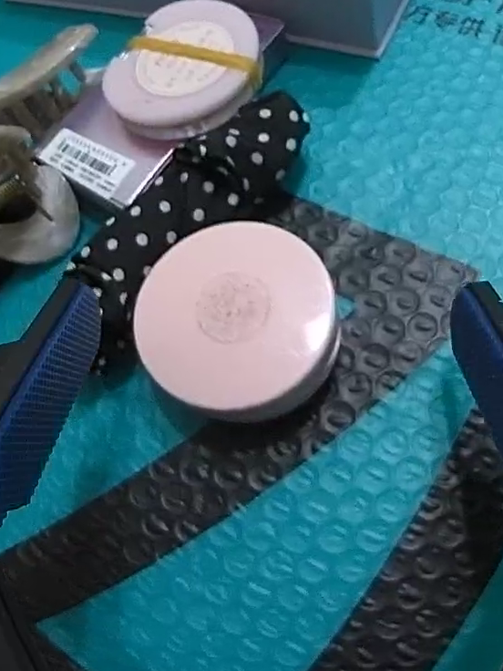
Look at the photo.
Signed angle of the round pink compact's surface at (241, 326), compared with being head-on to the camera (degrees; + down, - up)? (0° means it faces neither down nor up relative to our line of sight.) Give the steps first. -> Normal (right, down, forward): (-0.22, -0.30, -0.93)
Result: -19
